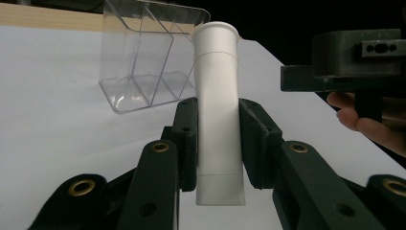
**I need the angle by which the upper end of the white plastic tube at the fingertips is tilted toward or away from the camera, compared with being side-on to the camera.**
14 degrees away

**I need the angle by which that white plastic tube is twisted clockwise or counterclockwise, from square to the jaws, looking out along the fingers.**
1 degree counterclockwise

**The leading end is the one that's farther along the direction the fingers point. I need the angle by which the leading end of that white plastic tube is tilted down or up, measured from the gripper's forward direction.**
61 degrees up

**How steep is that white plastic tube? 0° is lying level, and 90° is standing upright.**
31 degrees

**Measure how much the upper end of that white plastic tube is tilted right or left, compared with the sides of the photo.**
2 degrees left

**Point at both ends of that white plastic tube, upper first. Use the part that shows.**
x=216, y=22 and x=222, y=205

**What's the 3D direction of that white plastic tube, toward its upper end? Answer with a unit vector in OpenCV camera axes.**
[-0.01, -0.98, 0.20]

